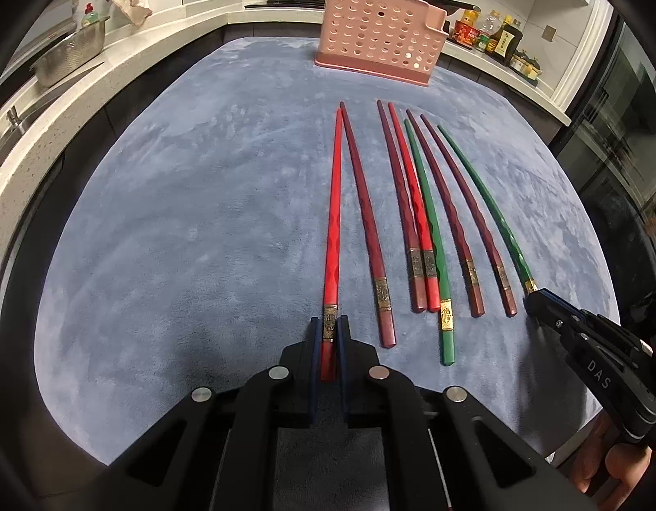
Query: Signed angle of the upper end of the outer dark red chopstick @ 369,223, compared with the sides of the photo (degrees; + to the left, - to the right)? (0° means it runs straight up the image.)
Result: 11
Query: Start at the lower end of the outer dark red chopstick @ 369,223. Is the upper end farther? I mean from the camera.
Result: Yes
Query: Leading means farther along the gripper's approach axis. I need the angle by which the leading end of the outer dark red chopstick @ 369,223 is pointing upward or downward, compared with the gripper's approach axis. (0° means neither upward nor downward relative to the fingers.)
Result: Up by 48 deg
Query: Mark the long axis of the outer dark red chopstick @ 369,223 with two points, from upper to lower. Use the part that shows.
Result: 341,102 and 389,347
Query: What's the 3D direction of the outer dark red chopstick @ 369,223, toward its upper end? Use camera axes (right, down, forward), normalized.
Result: [-0.07, -0.88, 0.46]
